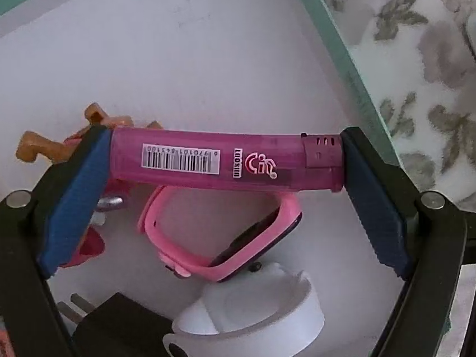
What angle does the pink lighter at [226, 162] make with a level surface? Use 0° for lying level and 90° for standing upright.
1 degree
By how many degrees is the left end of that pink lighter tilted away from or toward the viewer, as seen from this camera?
5 degrees away
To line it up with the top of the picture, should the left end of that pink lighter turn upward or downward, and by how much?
Turn it 3 degrees down
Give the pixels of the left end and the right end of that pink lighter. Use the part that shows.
[110, 152] and [343, 163]
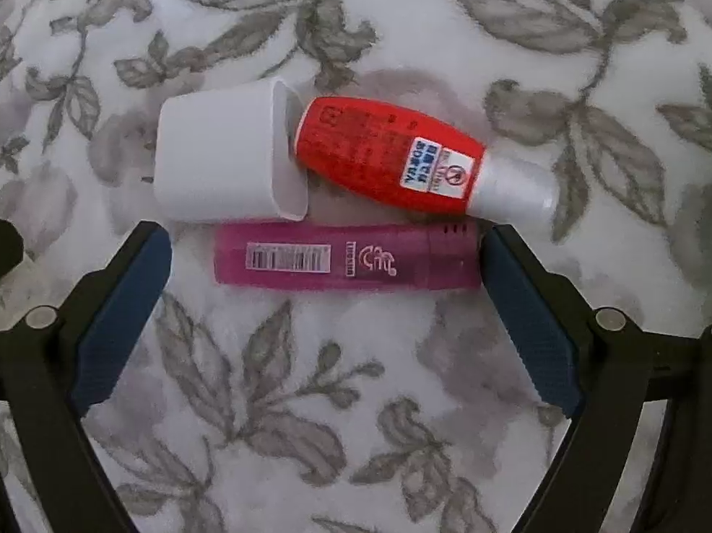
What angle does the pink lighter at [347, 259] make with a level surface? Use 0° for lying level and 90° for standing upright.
1 degree
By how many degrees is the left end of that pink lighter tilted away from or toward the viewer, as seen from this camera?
13 degrees away
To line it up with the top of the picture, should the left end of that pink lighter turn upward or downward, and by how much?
Turn it 1 degree down
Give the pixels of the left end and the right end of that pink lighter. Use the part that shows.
[214, 251] and [480, 257]
